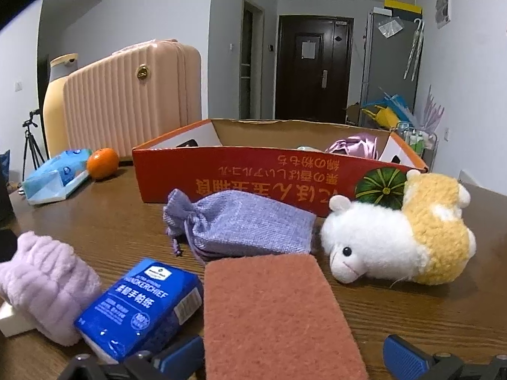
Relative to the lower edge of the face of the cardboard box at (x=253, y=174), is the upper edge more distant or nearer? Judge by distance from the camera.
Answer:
nearer
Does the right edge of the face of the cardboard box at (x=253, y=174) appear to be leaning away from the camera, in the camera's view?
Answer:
no
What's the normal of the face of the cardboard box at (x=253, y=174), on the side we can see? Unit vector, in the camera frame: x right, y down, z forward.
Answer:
[-0.28, 0.40, -0.87]
